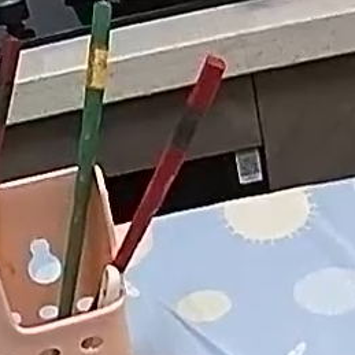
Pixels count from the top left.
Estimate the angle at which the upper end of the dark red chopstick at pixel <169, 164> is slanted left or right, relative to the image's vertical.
26° right

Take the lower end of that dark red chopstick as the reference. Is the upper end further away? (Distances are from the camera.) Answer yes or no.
no

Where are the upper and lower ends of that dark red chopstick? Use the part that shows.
<219, 57> and <115, 270>

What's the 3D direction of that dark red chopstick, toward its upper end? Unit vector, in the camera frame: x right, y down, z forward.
x=0.40, y=-0.77, z=-0.50

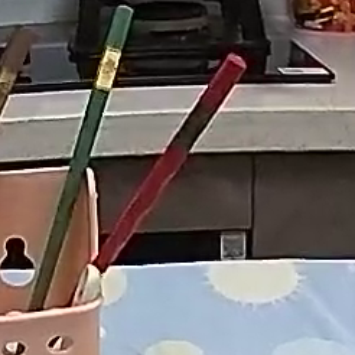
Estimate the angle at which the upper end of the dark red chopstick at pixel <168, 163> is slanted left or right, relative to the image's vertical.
34° right

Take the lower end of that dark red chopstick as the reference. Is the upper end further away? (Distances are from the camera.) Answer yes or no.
no

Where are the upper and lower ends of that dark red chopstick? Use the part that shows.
<241, 56> and <95, 270>

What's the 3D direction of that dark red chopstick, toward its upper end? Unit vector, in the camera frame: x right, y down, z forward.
x=0.52, y=-0.75, z=-0.41

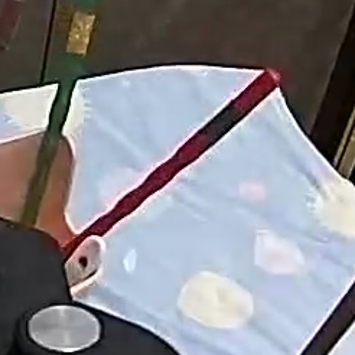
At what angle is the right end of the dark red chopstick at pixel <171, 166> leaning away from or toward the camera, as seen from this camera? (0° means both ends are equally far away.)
20° toward

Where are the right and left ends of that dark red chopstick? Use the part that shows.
<277, 72> and <62, 256>

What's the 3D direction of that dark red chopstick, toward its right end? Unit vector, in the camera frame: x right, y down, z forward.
x=0.72, y=-0.61, z=-0.34

